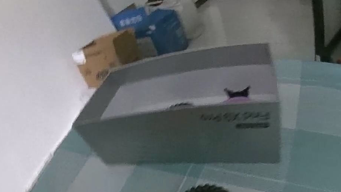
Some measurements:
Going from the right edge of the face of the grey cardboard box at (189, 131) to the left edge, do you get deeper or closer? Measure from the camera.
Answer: Deeper
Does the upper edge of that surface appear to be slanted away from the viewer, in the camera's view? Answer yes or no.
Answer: No
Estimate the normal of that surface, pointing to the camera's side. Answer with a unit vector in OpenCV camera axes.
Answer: (-0.25, 0.60, -0.76)
